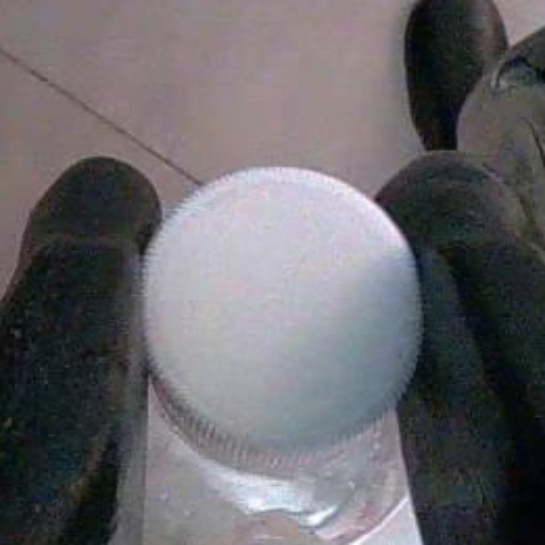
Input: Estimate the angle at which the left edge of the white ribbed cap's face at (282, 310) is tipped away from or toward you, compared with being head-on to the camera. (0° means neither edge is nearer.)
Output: Toward me by 3 degrees
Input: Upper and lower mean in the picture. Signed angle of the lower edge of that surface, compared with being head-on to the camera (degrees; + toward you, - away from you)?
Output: 10
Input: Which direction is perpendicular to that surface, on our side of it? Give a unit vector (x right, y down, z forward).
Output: x=0.04, y=-0.22, z=-0.98
